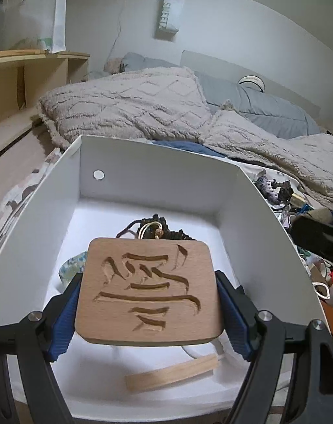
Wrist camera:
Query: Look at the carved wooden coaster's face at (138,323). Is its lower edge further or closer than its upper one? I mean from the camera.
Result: Closer
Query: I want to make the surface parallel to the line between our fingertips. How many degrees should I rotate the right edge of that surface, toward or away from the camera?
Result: Turn it 3 deg toward the camera
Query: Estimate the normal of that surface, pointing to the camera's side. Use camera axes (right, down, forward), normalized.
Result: x=0.13, y=-0.70, z=-0.70
